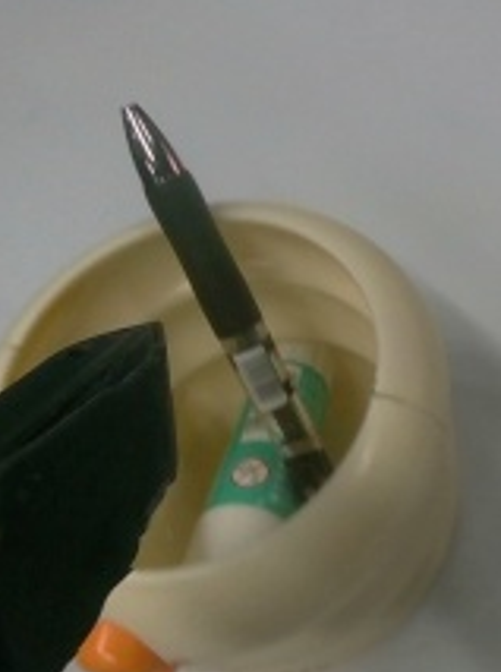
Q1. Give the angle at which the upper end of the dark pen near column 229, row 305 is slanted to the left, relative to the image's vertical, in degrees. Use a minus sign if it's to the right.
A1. 27

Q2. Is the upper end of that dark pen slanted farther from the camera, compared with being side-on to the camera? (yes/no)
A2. no

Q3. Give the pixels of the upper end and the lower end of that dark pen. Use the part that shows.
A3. column 128, row 105 and column 323, row 490

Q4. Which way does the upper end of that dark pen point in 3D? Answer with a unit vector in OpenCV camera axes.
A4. [-0.42, -0.86, -0.29]

